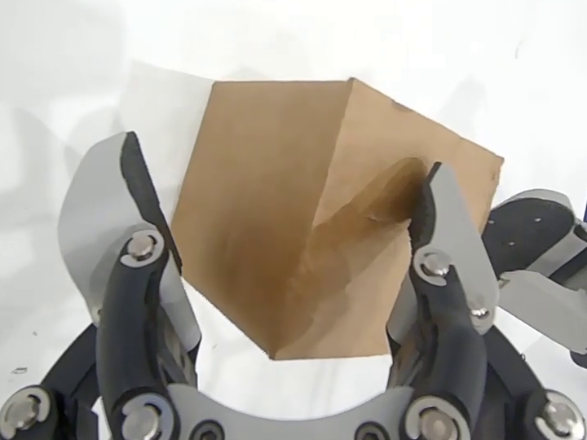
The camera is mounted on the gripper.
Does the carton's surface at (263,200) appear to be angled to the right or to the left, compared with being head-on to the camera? To the left
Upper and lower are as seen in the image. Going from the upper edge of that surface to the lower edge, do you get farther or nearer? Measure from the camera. Nearer
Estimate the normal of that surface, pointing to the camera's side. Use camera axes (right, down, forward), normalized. x=-0.71, y=-0.17, z=-0.68
